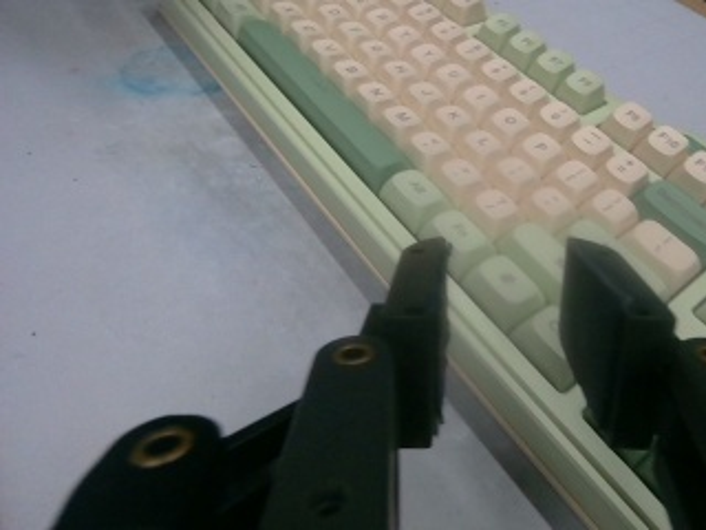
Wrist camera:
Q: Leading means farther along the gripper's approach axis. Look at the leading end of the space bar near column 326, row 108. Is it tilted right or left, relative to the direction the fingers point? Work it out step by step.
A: Ends: upper column 245, row 23; lower column 395, row 180
Axis, lower to upper (right, down, forward): [-0.52, -0.67, 0.53]
Fingers: [0.22, -0.29, 0.93]
Result: Left.
